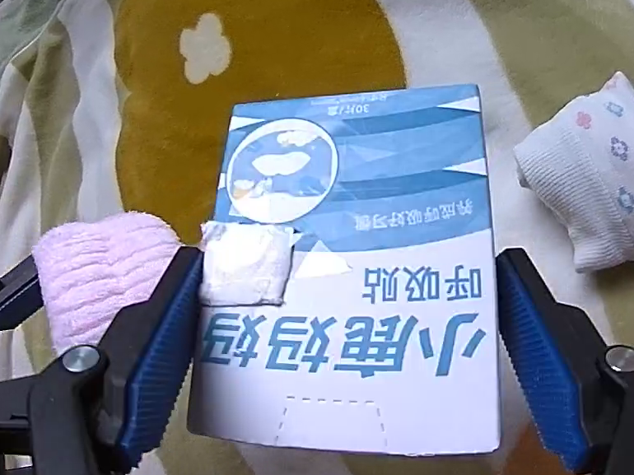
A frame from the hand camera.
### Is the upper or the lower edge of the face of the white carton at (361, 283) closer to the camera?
lower

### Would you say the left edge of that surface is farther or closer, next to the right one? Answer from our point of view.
farther

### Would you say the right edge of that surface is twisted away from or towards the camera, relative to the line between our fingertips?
towards

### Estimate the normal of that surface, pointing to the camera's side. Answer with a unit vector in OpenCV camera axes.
x=-0.23, y=-0.33, z=-0.91

